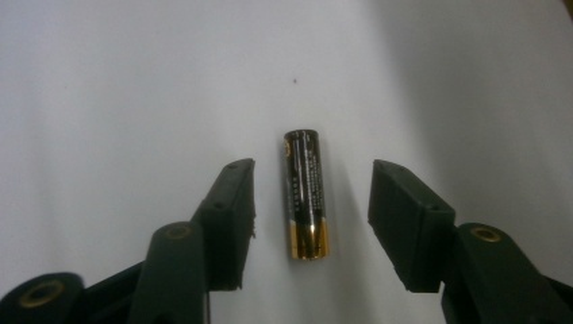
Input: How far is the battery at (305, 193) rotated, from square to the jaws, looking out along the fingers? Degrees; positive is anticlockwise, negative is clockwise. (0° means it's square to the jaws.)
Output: 6
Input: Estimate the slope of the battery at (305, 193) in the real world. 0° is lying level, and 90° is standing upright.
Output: 2°
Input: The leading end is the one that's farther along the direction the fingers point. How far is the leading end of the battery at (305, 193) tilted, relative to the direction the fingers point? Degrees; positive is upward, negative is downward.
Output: 62
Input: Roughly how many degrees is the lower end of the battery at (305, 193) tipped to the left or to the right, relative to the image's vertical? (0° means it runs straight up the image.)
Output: Right by 5°
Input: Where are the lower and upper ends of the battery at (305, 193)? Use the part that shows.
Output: (311, 259) and (299, 129)
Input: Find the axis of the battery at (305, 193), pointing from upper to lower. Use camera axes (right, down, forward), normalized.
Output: [0.08, 0.98, -0.18]
